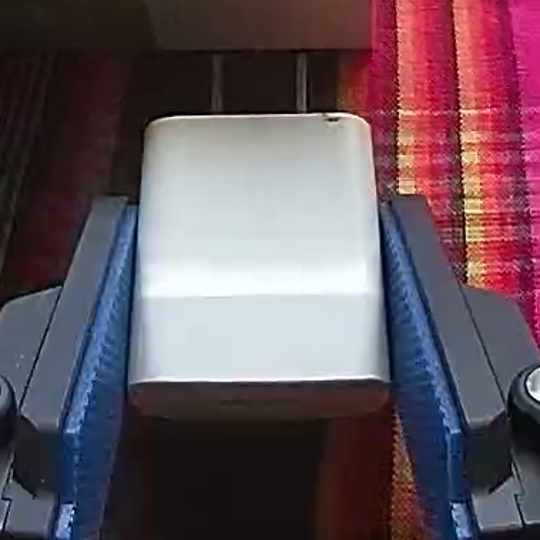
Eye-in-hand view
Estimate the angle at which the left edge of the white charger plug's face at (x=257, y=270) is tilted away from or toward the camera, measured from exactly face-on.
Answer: Away by 1°
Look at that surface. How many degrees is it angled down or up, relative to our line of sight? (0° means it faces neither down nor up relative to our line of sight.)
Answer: Up by 21°
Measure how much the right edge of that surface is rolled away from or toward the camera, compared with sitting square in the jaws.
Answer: Toward by 1°
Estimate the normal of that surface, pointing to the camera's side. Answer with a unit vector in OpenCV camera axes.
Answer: [0.00, -0.36, -0.93]
